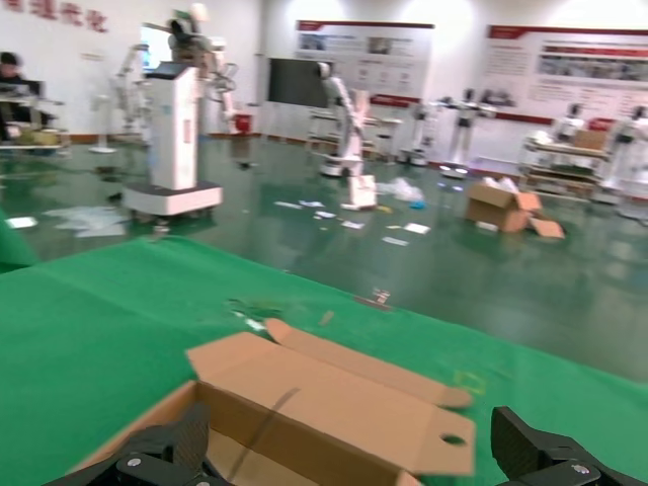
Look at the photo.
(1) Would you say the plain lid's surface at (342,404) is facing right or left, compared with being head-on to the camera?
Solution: Right.
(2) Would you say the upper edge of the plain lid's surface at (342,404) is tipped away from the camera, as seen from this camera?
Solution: Yes.
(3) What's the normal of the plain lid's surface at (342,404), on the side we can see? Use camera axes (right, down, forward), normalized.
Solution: x=0.24, y=-0.97, z=-0.07
